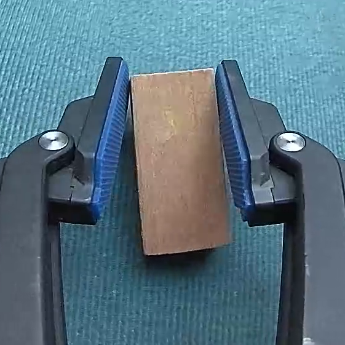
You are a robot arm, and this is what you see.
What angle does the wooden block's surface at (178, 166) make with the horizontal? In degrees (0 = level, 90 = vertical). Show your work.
Normal (right, down, forward): (0.10, 0.02, -0.99)
Up: (0.16, -0.14, -0.98)
Result: 10 deg

